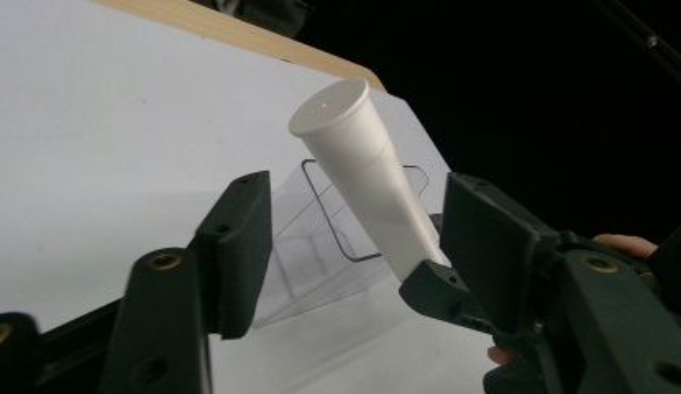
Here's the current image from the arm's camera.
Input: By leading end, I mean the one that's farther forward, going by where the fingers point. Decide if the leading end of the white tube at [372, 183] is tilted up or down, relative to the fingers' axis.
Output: Down.
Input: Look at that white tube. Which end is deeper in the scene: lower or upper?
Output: The lower end.
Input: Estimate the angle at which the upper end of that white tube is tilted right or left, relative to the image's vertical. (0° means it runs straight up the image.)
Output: 30° left.
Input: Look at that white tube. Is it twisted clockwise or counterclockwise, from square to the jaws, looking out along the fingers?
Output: Counterclockwise.
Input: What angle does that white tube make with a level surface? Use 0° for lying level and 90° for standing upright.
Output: 25°.
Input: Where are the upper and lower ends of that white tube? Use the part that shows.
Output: [319, 91] and [427, 276]
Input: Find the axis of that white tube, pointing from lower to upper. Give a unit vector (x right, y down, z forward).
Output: [-0.46, -0.67, -0.58]
